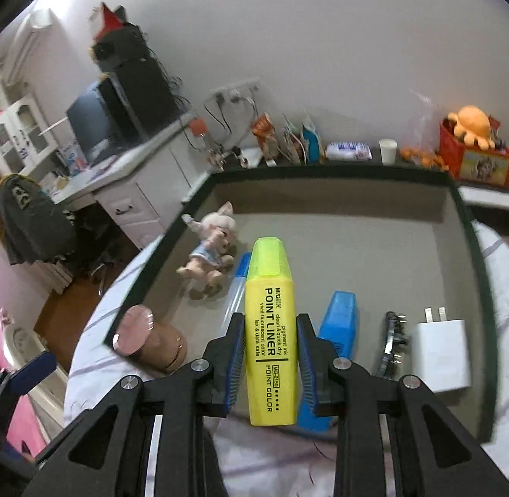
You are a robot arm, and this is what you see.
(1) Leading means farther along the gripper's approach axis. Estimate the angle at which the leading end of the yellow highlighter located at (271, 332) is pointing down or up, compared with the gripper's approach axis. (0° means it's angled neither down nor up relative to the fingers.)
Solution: up by 46 degrees
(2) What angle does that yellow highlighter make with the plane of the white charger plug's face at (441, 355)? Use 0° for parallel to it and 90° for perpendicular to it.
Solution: 10 degrees
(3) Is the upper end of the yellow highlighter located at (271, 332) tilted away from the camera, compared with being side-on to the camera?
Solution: yes
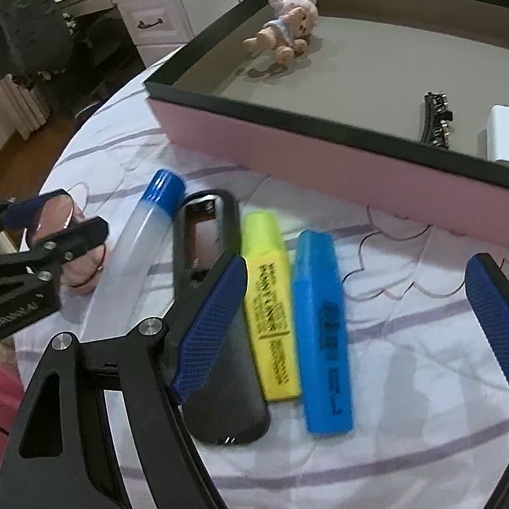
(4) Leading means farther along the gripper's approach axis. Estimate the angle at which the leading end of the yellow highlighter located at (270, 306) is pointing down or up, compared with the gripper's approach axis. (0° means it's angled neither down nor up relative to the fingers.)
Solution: up by 37 degrees
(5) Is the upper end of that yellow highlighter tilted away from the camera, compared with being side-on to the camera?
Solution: yes
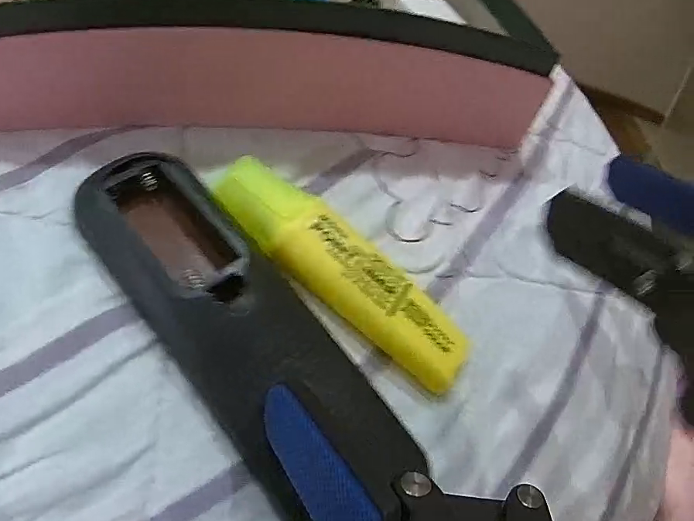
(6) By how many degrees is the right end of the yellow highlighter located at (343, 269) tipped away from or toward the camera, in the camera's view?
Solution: toward the camera by 1 degree
